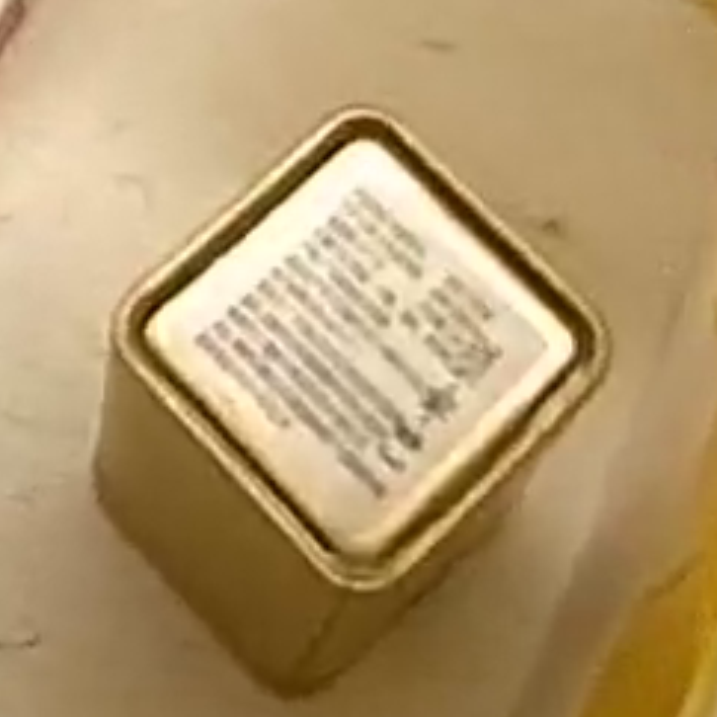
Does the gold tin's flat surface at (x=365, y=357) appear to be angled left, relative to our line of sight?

Nope.

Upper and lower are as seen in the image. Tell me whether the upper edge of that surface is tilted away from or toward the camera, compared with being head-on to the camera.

Away.

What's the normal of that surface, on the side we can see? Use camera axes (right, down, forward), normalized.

[0.16, -0.37, -0.91]

